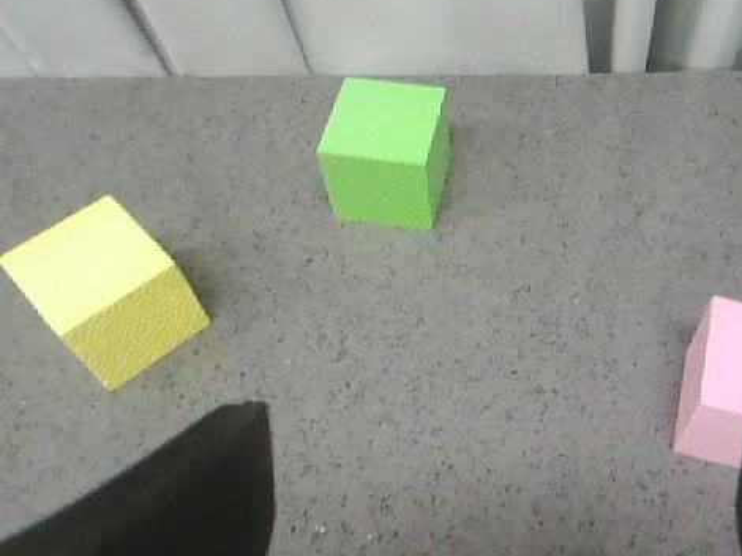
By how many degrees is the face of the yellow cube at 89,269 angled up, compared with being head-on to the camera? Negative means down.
37
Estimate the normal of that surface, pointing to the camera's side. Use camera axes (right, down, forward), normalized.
[-0.12, -0.55, -0.83]
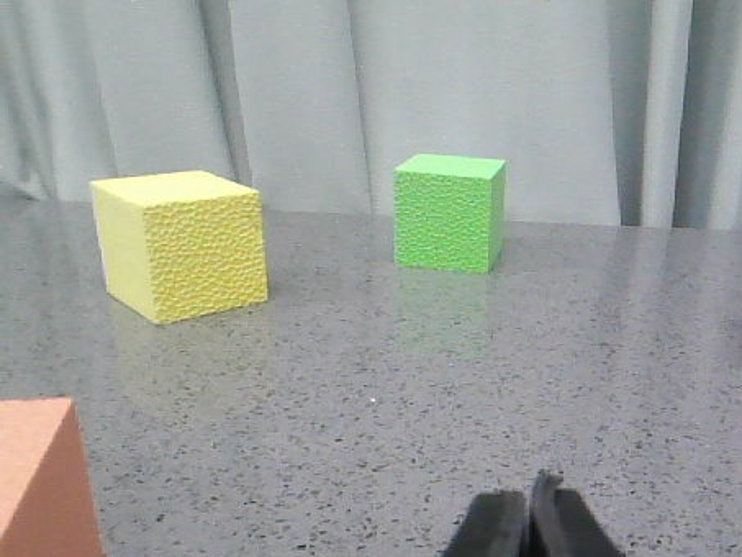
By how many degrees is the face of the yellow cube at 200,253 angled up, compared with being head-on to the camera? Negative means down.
-14
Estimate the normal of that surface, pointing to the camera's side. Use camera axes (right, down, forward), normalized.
[0.58, 0.25, -0.78]
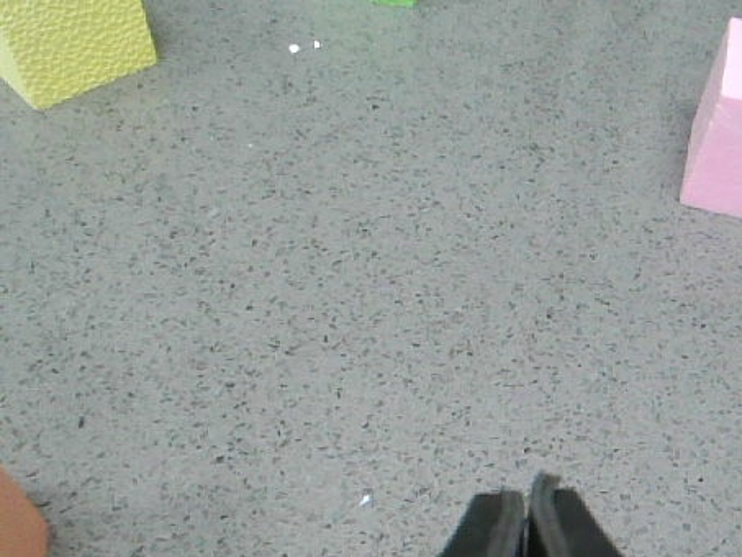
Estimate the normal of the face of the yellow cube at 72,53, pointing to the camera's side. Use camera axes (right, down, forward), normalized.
[0.63, 0.57, -0.53]
